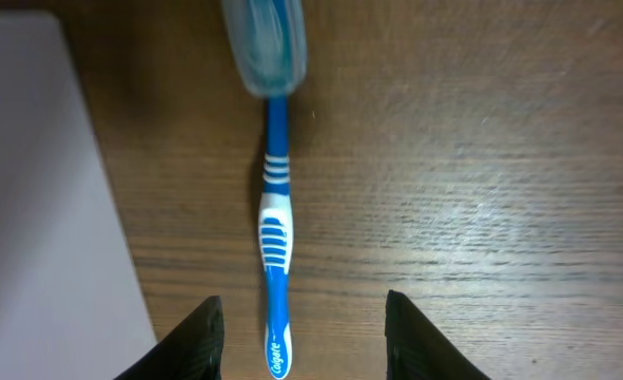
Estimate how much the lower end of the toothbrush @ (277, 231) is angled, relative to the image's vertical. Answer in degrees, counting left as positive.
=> 0
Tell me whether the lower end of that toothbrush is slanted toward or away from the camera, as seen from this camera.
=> Away
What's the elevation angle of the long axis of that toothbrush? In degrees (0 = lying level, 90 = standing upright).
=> 1°
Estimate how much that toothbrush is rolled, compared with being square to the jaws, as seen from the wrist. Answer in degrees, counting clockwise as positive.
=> 1
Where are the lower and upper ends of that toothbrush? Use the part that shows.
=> (278, 378) and (276, 97)
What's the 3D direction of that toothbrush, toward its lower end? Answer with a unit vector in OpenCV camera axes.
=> [-0.04, 0.88, 0.47]
